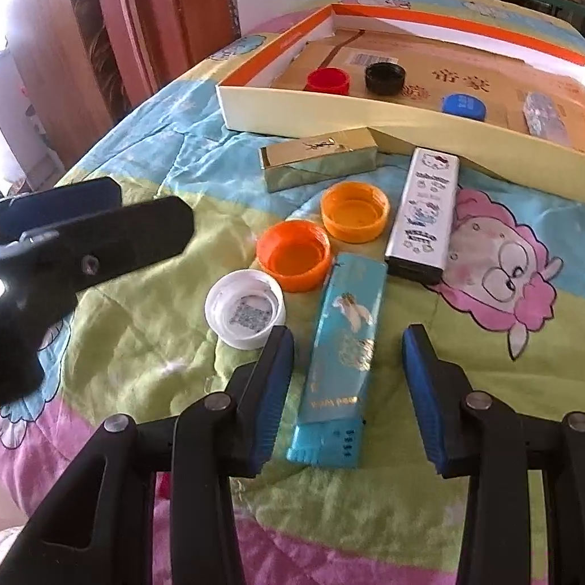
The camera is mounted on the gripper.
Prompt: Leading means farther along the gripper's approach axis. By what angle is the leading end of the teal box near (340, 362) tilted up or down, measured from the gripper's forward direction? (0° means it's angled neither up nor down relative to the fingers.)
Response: Up by 38 deg

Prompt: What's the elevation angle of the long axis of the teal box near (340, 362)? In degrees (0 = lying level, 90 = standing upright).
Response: 1 deg

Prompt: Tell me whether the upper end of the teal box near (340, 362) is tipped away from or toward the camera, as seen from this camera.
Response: Away

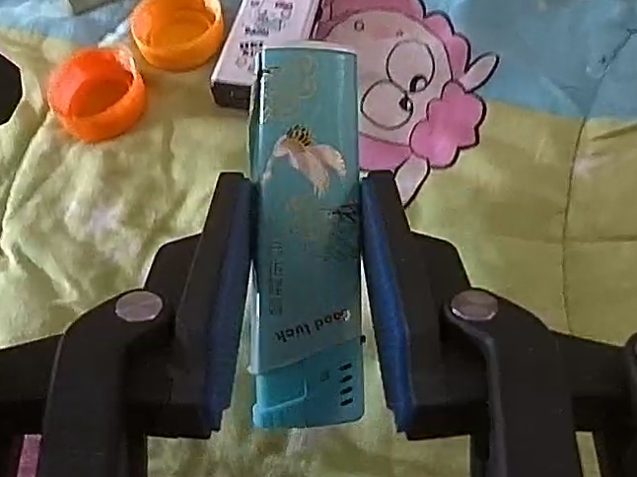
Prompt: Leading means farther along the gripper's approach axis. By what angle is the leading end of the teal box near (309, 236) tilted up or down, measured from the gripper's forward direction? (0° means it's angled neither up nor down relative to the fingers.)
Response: Up by 50 deg

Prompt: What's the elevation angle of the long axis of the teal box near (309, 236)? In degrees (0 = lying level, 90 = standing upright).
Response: 17 deg

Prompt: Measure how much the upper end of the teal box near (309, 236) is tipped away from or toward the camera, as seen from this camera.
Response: Away by 7 deg

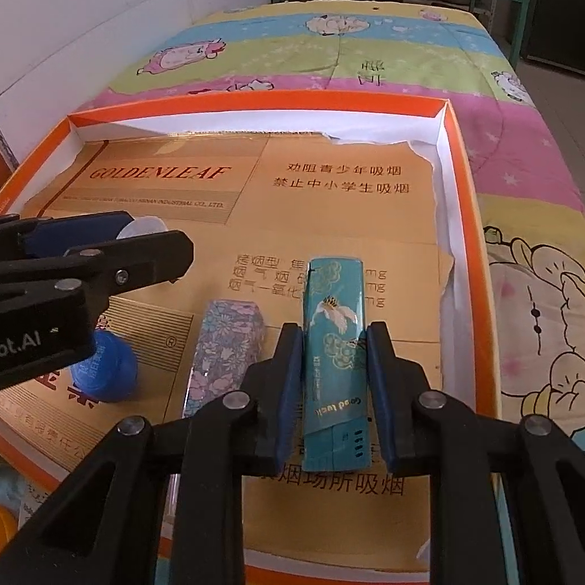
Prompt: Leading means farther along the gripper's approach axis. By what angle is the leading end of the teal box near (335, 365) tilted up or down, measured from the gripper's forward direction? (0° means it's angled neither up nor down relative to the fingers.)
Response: Up by 42 deg

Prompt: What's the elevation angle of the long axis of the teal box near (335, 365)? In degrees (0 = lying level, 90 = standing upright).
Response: 6 deg

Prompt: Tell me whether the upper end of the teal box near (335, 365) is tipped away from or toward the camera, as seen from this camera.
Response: Away

